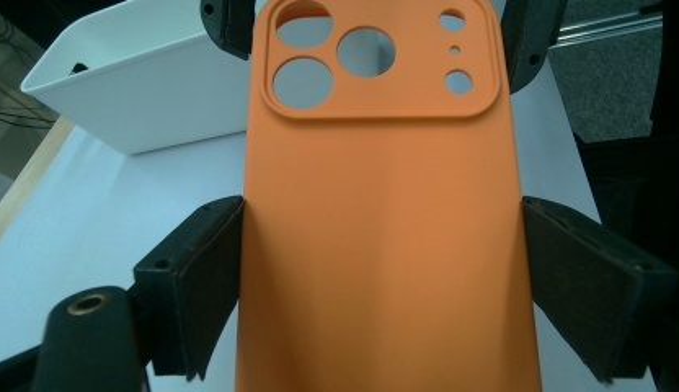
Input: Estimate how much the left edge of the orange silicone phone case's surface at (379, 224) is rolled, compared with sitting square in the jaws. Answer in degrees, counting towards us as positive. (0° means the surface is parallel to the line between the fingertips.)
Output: 0
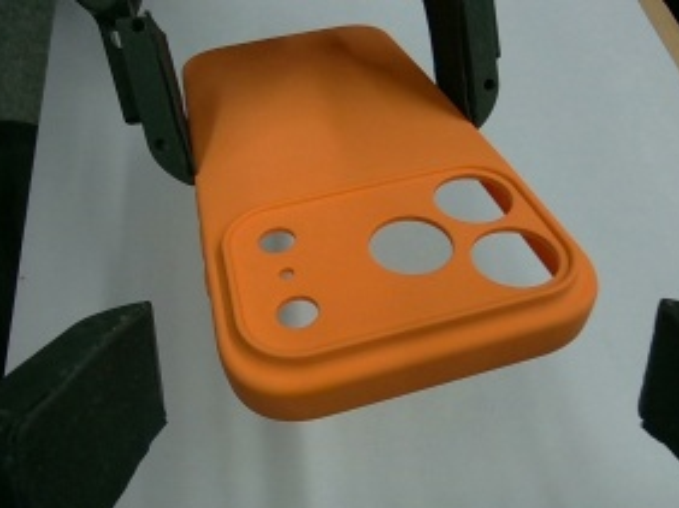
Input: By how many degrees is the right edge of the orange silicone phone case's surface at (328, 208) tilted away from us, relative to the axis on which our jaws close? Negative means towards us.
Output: -4
